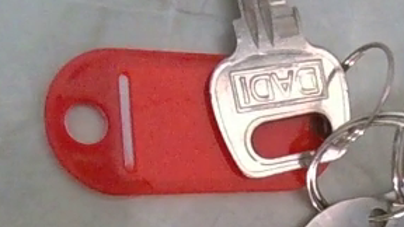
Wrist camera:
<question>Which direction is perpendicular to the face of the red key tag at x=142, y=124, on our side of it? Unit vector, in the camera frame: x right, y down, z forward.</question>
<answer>x=0.22, y=-0.15, z=-0.96</answer>
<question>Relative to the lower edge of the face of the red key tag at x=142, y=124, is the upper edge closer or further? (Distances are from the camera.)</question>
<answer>Further.</answer>
